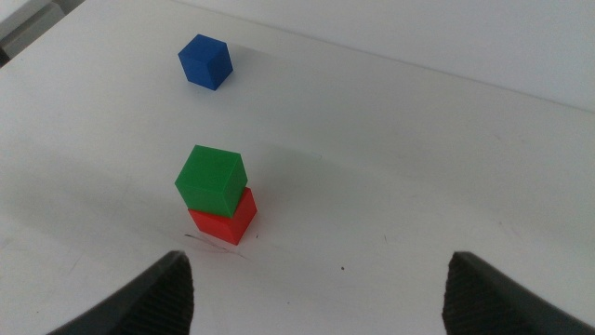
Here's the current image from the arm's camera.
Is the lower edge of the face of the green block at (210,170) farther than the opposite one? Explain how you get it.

Normal (right, down, forward): (-0.08, -0.56, -0.82)
Result: no

